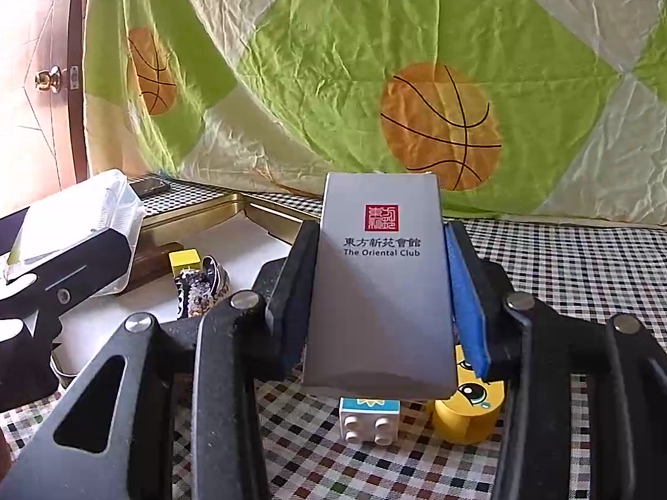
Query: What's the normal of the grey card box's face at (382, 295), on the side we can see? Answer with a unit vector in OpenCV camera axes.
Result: (-0.11, -0.46, -0.88)
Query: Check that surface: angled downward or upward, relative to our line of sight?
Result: Up
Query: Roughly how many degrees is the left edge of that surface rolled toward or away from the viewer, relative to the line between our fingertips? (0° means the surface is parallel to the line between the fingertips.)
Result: 0°
